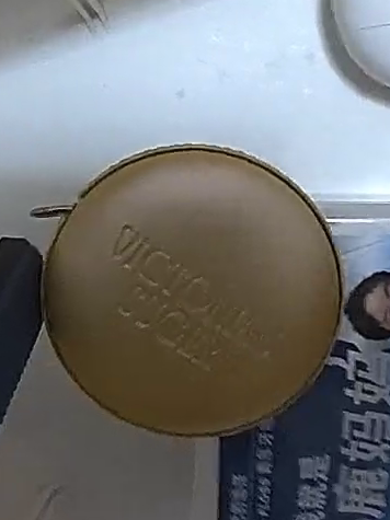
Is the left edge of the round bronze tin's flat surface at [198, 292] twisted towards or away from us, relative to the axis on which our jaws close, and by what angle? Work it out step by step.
Normal (right, down, forward): x=-0.04, y=0.15, z=-0.99
Line between the fingertips: x=1.00, y=0.01, z=-0.04
Result: 0°
